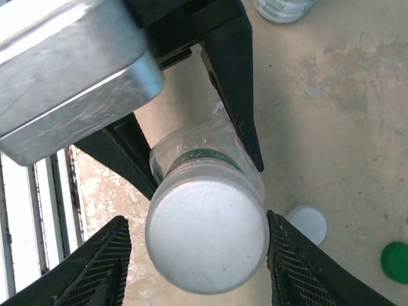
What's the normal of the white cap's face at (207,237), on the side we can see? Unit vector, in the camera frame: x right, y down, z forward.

[-0.01, 0.11, -0.99]

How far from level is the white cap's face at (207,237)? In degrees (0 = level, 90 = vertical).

13°

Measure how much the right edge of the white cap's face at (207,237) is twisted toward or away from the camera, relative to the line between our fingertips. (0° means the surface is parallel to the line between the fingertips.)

Toward the camera by 2°

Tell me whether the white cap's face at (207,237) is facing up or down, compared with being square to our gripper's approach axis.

Up

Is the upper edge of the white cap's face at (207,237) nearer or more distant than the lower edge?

Nearer

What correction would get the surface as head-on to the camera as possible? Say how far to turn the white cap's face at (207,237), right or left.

0°

